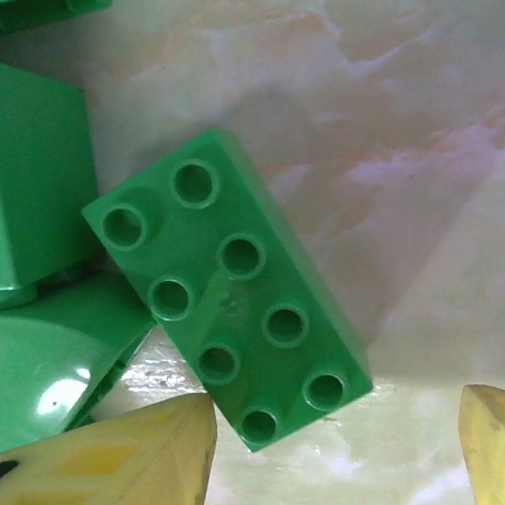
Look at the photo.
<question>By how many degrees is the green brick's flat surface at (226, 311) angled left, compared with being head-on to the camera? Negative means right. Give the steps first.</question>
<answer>Normal (right, down, forward): [-0.11, 0.18, -0.98]
Result: 10</answer>
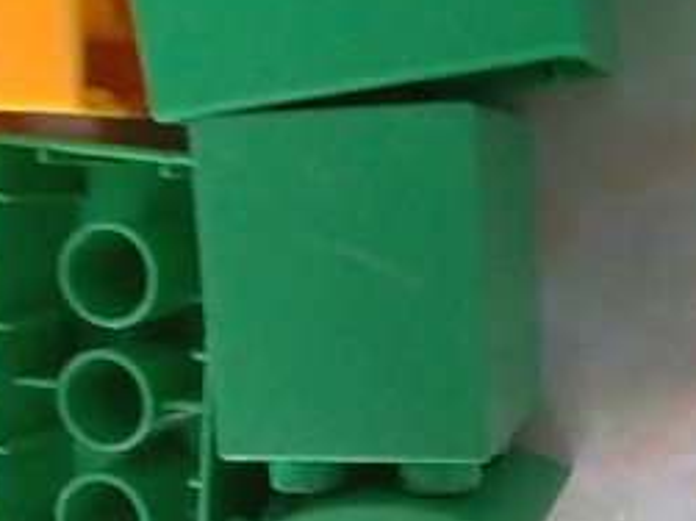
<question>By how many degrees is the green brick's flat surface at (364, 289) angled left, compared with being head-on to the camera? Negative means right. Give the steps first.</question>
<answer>Normal (right, down, forward): [-0.36, 0.06, -0.93]
Result: 20</answer>
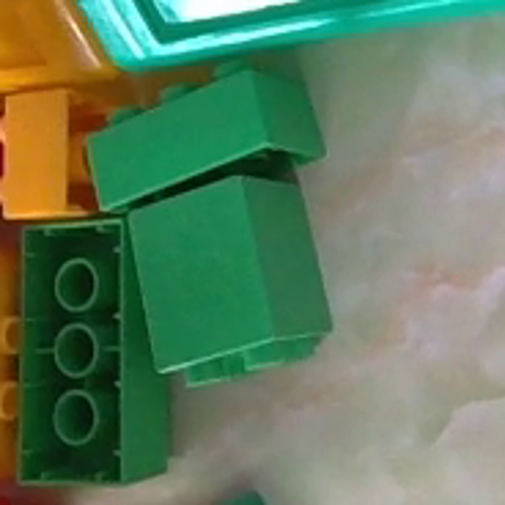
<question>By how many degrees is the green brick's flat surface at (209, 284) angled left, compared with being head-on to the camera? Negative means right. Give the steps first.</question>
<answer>Normal (right, down, forward): [-0.47, -0.04, -0.88]
Result: 30</answer>
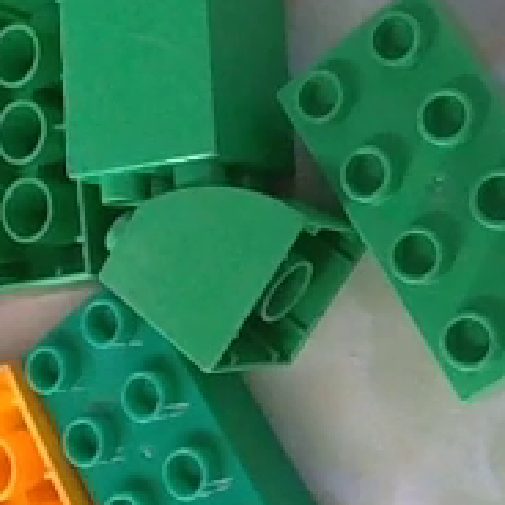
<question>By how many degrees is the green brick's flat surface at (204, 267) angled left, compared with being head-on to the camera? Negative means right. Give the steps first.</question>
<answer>Normal (right, down, forward): [-0.46, -0.04, -0.89]
Result: 30</answer>
